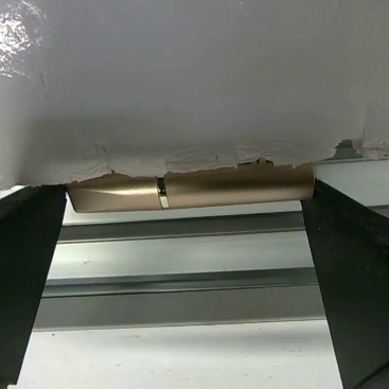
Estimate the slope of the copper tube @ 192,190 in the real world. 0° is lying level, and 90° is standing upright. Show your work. Ends: right 313,178; left 68,201
Axis, left to right (right, down, forward): (0.99, -0.09, -0.08)
Up: (-0.06, 0.62, -0.78)
Result: 3°
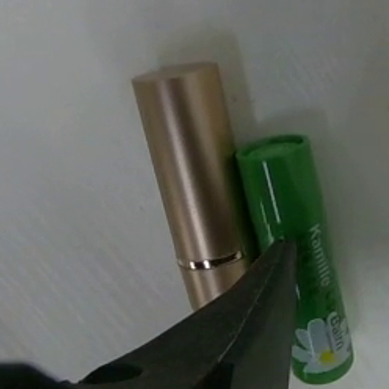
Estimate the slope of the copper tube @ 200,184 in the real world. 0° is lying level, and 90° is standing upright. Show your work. Ends: upper 174,66; lower 225,300
Axis, lower to upper (right, down, forward): (-0.21, -0.96, -0.17)
Up: (-0.28, 0.36, -0.89)
Result: 8°
